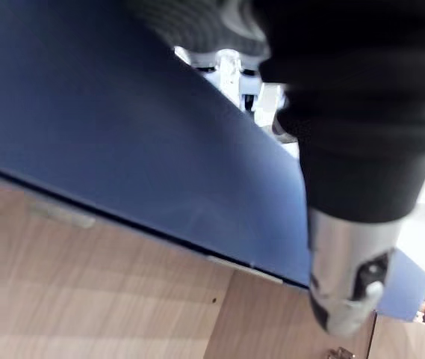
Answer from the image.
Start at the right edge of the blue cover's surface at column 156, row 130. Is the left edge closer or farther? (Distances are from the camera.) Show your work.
Normal (right, down, forward): (0.42, 0.11, -0.90)
Result: closer
